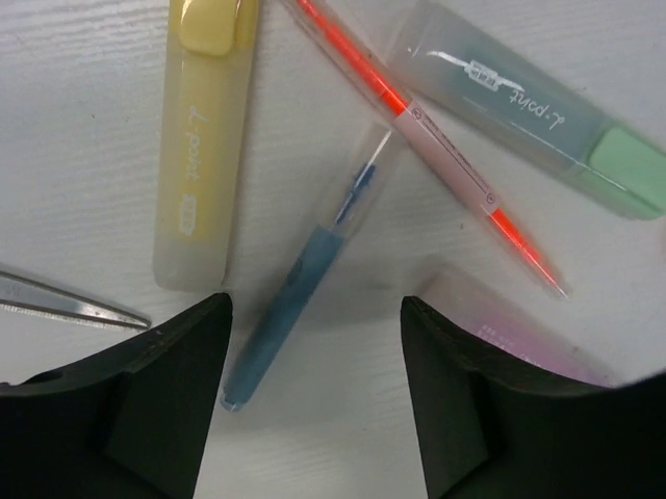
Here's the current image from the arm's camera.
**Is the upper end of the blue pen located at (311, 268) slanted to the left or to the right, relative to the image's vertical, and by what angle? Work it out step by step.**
Ends: upper (394, 133); lower (225, 408)
Result: 32 degrees to the right

